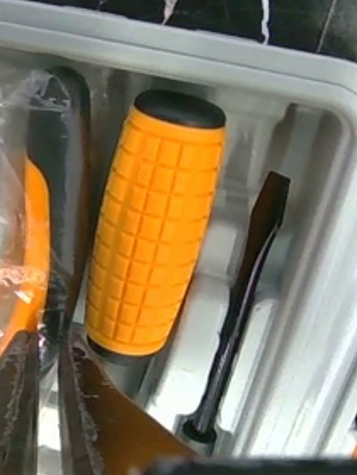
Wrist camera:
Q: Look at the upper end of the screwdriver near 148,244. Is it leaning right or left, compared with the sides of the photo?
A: Right
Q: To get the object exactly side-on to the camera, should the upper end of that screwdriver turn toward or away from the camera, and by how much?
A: Turn it 22 degrees away from the camera
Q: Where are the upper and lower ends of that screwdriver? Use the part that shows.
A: 186,94 and 111,391
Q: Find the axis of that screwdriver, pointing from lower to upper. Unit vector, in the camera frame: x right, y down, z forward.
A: [0.24, -0.91, -0.34]
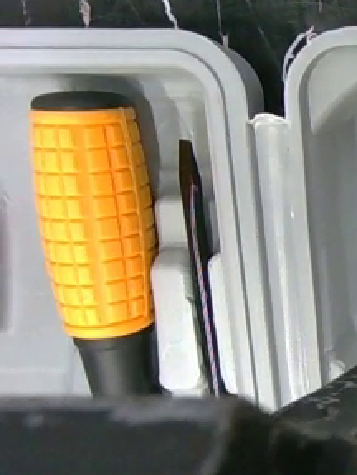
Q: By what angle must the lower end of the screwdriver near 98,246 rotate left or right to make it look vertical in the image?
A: Turn it 6 degrees left
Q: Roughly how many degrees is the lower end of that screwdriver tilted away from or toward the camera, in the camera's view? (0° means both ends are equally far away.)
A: 16 degrees away from the camera
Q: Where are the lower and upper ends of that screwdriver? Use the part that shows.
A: 115,400 and 82,91
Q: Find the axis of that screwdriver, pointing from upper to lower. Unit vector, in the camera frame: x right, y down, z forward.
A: [0.07, 0.96, 0.26]
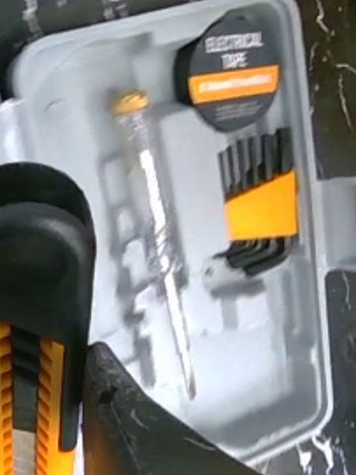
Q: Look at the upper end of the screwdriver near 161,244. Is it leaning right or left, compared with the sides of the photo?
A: Left
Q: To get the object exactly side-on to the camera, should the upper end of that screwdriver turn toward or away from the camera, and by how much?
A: Turn it 19 degrees away from the camera
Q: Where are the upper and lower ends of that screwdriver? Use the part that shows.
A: 130,92 and 193,397
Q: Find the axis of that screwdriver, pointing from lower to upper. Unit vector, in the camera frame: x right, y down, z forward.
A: [-0.19, -0.94, -0.30]
